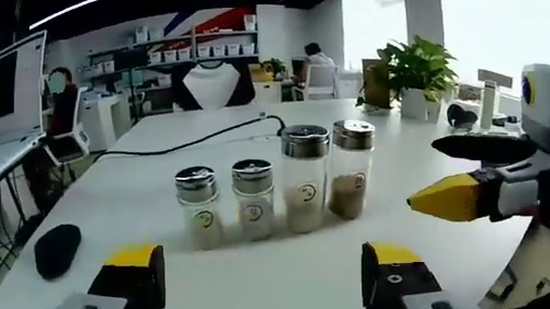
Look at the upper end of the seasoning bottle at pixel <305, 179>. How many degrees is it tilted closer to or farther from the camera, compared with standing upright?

4 degrees farther from the camera

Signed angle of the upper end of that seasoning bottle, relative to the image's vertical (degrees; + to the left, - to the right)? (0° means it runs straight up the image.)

-1

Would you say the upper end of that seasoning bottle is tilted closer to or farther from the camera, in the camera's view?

closer to the camera

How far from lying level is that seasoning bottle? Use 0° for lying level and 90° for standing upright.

86 degrees

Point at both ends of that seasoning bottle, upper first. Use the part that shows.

<305, 125> and <303, 232>

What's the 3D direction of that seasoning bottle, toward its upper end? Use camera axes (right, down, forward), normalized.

(-0.04, -0.95, -0.31)

